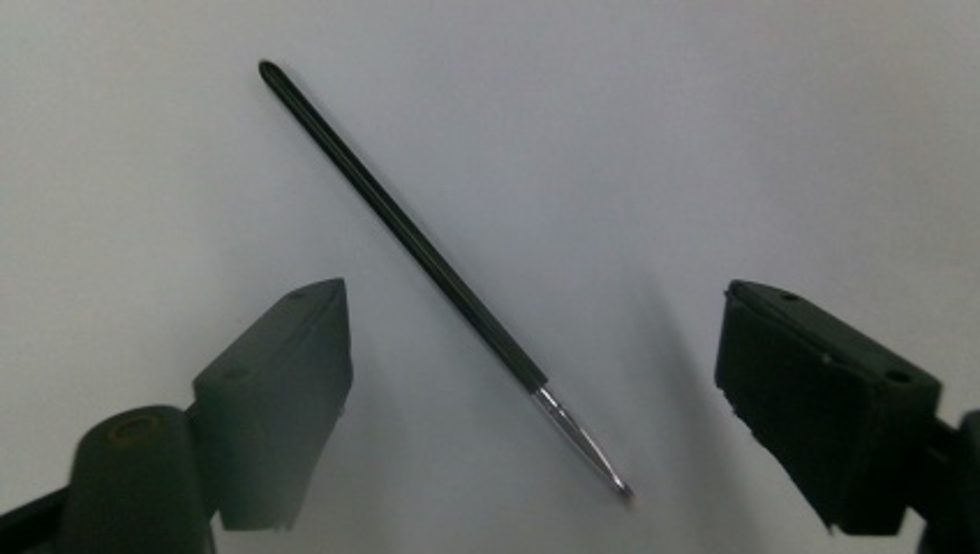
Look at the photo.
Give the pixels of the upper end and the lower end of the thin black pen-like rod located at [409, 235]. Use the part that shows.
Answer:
[261, 62] and [540, 387]
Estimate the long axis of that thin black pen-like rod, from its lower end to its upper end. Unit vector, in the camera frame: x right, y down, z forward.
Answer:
[-0.65, -0.75, 0.07]
